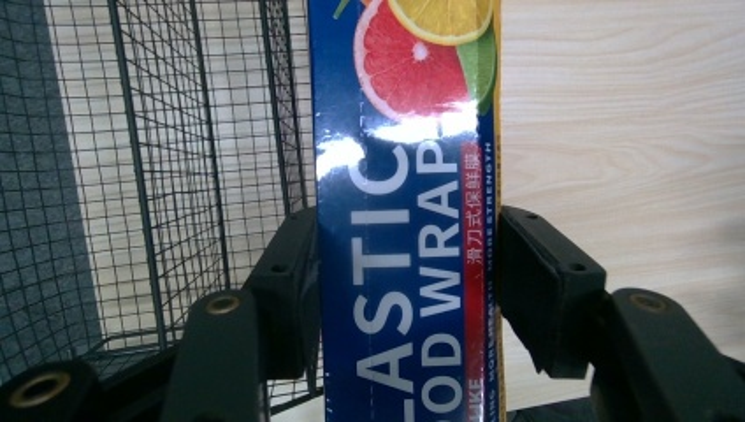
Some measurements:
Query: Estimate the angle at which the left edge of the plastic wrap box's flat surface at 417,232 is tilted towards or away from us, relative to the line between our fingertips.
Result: 1° away
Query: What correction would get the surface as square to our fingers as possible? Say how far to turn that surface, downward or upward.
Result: turn it 16° down
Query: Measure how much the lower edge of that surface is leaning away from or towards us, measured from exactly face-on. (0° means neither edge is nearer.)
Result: 5° away
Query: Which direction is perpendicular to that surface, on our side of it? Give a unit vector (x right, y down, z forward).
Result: x=-0.01, y=0.03, z=-1.00
